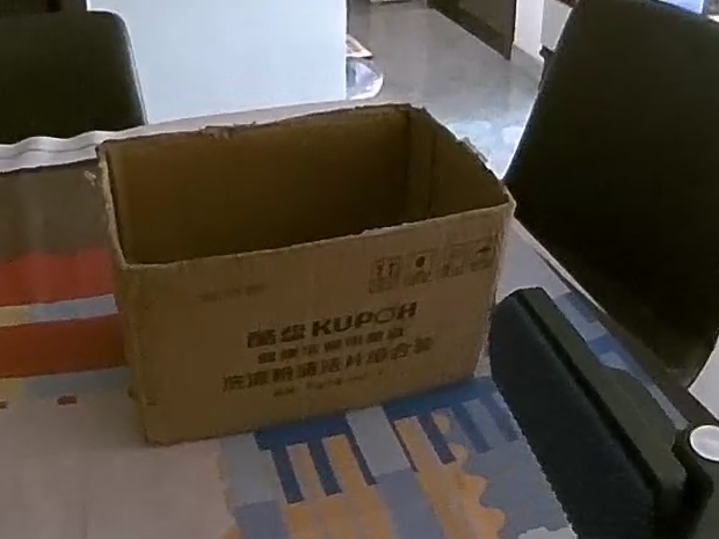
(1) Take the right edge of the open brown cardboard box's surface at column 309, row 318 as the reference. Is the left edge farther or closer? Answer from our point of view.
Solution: closer
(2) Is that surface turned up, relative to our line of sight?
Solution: no
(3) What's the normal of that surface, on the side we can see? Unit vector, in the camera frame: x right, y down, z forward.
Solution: x=0.33, y=0.61, z=-0.72
